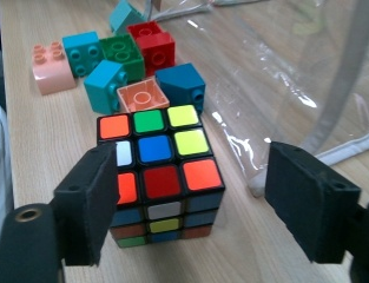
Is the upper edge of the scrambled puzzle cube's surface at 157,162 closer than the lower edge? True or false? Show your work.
Normal (right, down, forward): [0.01, -0.56, -0.83]
Result: False
